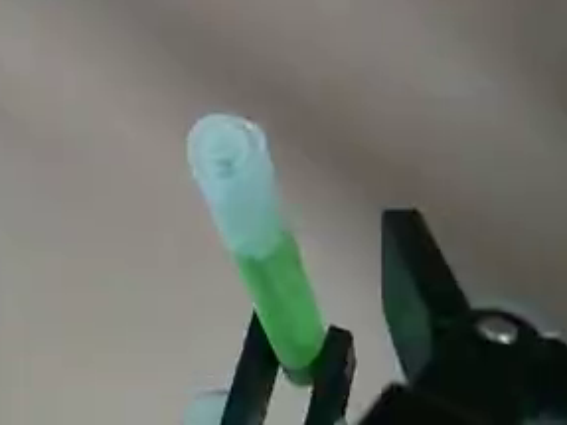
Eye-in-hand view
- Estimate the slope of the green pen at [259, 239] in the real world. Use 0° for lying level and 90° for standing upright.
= 15 deg
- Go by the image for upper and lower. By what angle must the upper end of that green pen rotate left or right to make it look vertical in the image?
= Turn it right by 21 deg
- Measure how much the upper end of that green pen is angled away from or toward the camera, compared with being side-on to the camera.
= Toward by 51 deg
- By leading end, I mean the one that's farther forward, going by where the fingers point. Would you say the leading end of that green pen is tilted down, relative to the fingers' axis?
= Yes
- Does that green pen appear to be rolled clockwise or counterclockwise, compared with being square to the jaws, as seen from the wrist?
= Counterclockwise
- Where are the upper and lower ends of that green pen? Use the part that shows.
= [211, 114] and [313, 379]
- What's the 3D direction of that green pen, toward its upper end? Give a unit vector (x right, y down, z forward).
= x=-0.22, y=-0.63, z=-0.75
